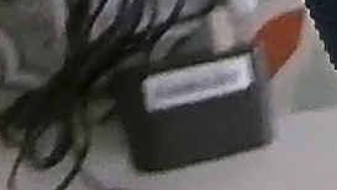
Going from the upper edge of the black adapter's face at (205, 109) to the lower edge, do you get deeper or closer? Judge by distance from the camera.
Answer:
Deeper.
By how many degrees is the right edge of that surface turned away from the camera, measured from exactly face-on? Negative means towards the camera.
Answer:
16
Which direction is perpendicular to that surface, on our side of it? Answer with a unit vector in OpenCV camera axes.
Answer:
(0.23, 0.15, -0.96)
